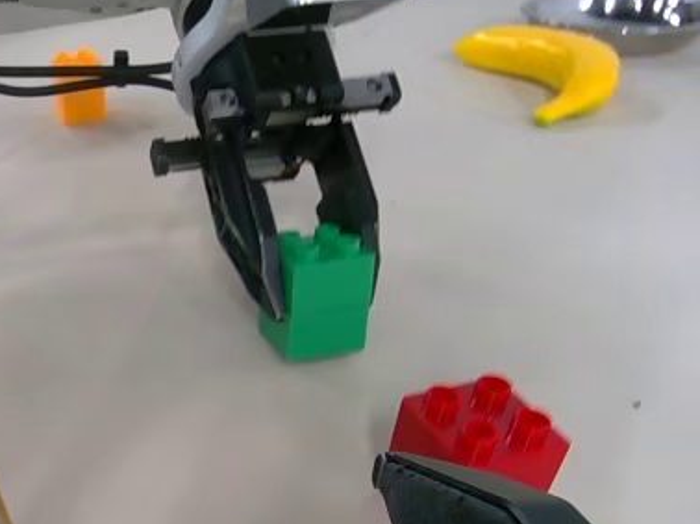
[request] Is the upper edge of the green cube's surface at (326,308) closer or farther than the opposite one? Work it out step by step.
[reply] Normal (right, down, forward): x=0.42, y=0.32, z=-0.85
Result: Closer
